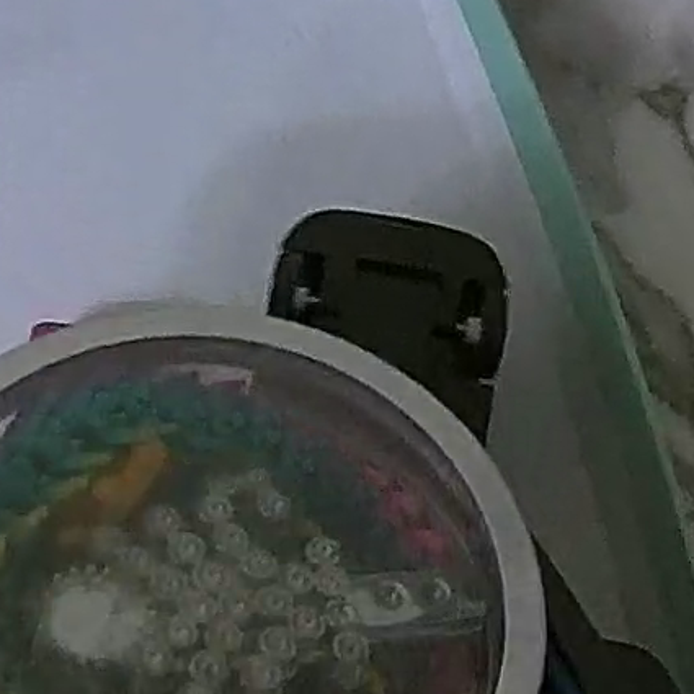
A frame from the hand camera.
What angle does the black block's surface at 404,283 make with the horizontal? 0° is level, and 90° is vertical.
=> 3 degrees.
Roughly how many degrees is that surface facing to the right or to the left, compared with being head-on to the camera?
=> 7 degrees to the right.
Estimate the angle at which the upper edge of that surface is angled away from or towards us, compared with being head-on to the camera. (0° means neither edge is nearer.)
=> 24 degrees away from us.
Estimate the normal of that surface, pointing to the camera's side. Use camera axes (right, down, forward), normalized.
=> x=0.06, y=-0.35, z=-0.93
